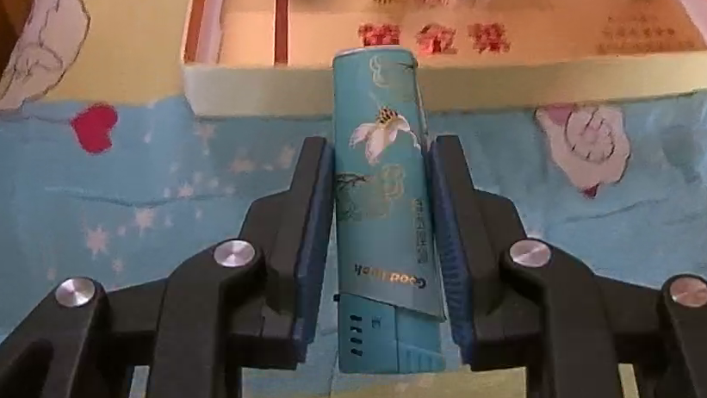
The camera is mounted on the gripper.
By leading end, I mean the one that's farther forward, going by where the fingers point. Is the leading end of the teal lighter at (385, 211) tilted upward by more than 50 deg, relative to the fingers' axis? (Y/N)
N
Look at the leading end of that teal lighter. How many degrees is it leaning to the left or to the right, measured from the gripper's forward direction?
Left by 4 deg
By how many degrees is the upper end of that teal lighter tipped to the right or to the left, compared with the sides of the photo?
Left by 4 deg
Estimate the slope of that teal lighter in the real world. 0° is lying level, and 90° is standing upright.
8 deg
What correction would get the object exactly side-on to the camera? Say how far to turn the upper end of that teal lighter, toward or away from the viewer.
Turn it toward the viewer by 19 deg
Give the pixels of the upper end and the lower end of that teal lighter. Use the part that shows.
(374, 46) and (397, 373)
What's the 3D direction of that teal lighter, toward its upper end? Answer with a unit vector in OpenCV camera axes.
[-0.04, -0.95, 0.32]
